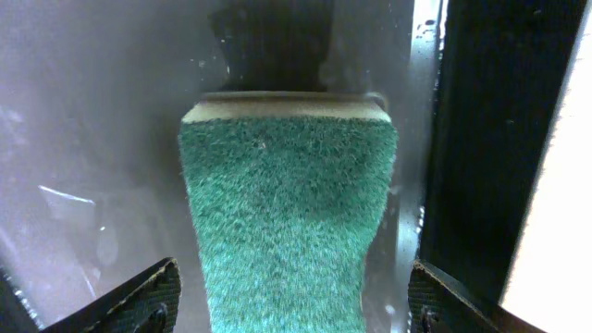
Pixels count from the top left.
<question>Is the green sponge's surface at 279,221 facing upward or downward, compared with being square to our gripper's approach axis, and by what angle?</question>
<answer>1 degree up</answer>
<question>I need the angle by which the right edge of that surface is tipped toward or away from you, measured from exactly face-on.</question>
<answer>1 degree away</answer>
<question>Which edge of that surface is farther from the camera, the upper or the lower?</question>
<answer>Lower</answer>
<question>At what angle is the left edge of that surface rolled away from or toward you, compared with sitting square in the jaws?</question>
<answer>3 degrees toward</answer>
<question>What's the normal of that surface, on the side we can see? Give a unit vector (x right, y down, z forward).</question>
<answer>x=0.06, y=0.41, z=-0.91</answer>
